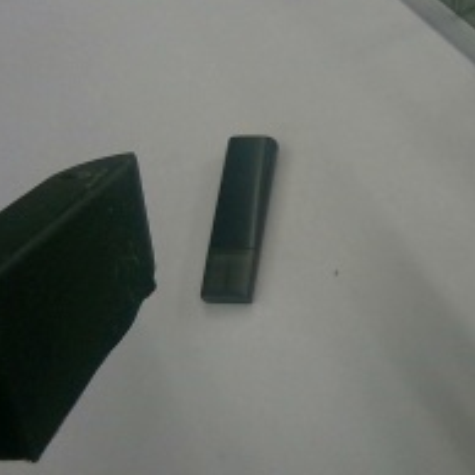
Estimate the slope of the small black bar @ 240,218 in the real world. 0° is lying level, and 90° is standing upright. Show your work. Ends: lower 223,304; upper 256,135
Axis, upper to lower (right, down, forward): x=-0.16, y=0.91, z=-0.38
Up: x=-0.26, y=-0.45, z=-0.86
Result: 2°
